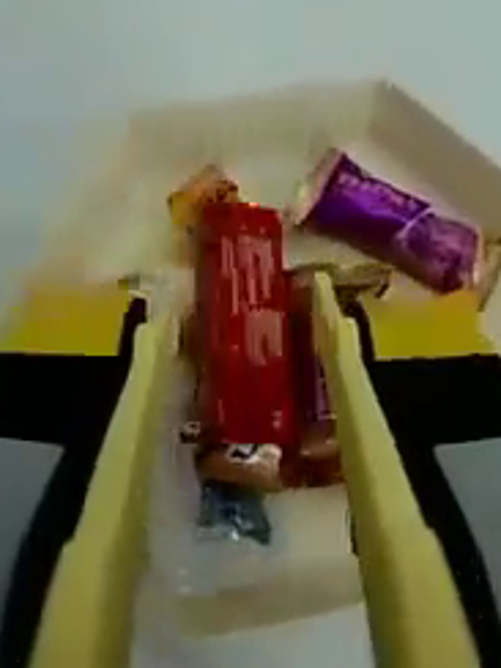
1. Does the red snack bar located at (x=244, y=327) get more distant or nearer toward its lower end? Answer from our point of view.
nearer
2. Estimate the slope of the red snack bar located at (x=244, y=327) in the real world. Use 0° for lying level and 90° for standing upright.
1°
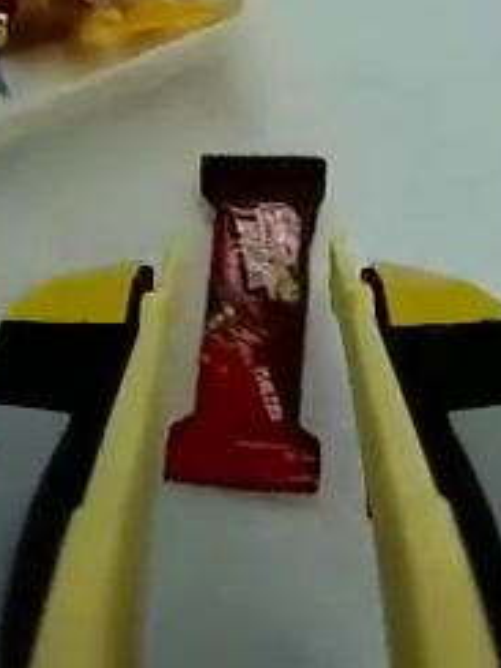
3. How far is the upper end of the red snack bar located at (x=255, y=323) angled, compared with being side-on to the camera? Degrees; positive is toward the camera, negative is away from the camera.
-15
